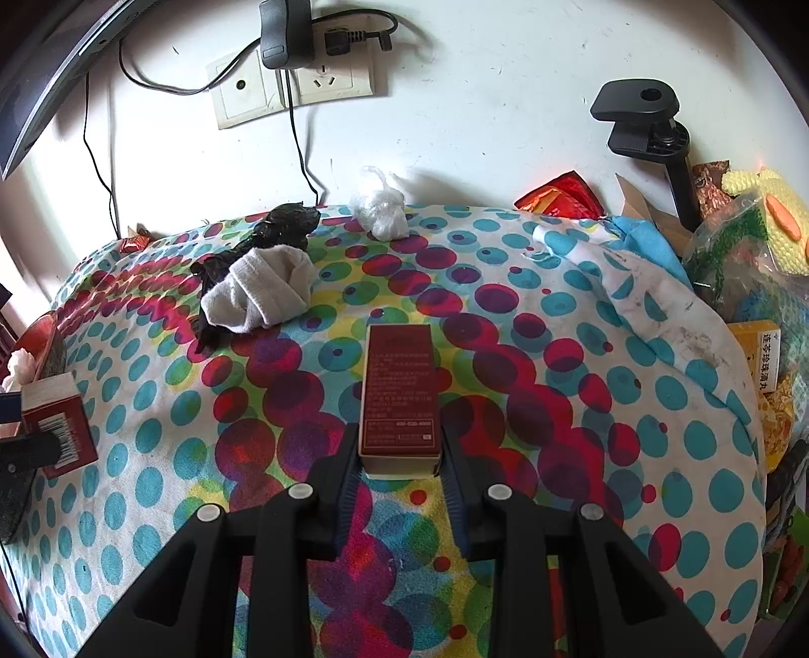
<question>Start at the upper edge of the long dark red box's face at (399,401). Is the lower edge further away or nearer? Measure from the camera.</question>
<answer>Nearer</answer>
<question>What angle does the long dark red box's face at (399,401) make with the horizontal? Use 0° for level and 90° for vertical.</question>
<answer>3°</answer>
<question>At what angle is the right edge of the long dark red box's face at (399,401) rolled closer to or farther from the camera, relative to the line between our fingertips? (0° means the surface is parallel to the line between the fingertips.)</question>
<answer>2° closer</answer>
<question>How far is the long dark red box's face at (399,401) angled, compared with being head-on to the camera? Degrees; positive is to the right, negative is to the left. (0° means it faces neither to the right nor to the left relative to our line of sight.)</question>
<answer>-1</answer>
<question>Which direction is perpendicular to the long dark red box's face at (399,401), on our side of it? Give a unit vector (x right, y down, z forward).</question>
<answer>x=-0.01, y=-0.69, z=-0.72</answer>
